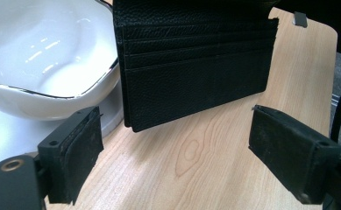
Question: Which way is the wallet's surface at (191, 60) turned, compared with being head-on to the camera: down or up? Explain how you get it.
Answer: Normal (right, down, forward): x=0.54, y=0.30, z=-0.78
Result: down

